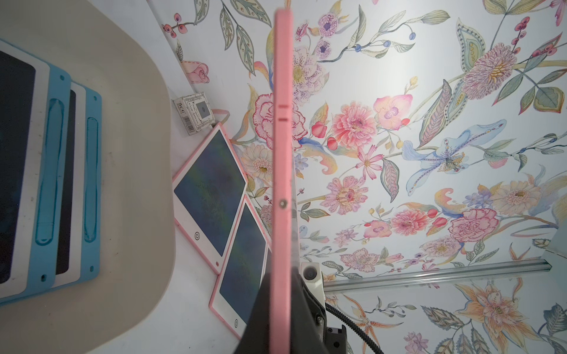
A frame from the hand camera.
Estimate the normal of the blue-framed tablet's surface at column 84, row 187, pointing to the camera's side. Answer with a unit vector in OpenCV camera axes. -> x=0.98, y=-0.20, z=-0.09
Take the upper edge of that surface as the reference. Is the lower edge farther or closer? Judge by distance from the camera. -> Closer
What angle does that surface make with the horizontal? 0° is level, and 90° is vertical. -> 8 deg
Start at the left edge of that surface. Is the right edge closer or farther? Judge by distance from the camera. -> Farther
